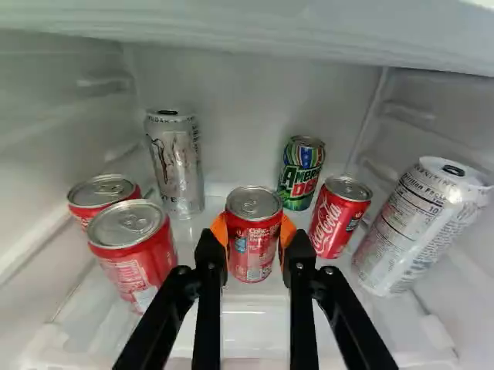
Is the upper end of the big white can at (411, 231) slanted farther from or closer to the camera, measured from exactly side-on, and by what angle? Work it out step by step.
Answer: Ends: upper (458, 162); lower (369, 291)
Axis, lower to upper (right, down, forward): [0.07, -0.87, -0.48]
Result: 31° closer
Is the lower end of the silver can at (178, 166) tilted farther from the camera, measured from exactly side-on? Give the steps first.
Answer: Ends: lower (187, 218); upper (169, 109)
Axis, upper to lower (right, down, forward): [-0.05, 0.86, 0.51]
Result: yes
